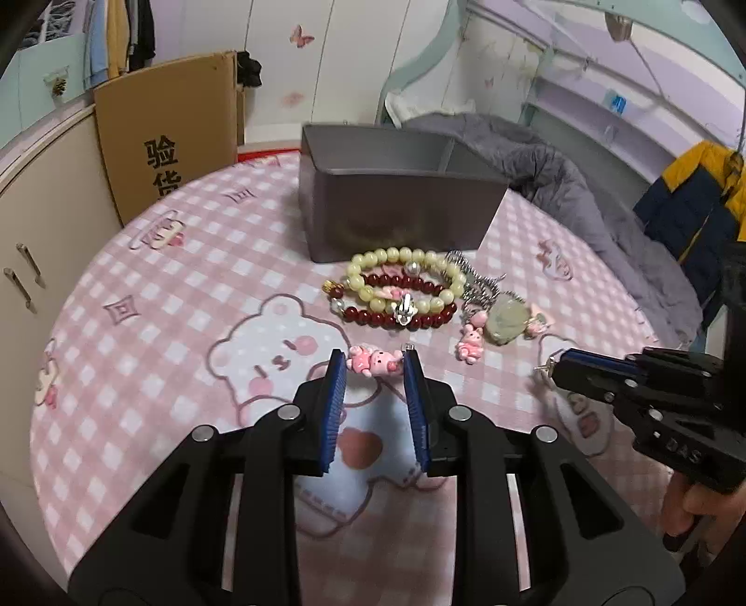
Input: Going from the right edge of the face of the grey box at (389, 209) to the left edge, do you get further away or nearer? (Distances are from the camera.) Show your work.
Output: Normal (right, down, forward): x=0.30, y=0.77, z=-0.56
Result: Nearer
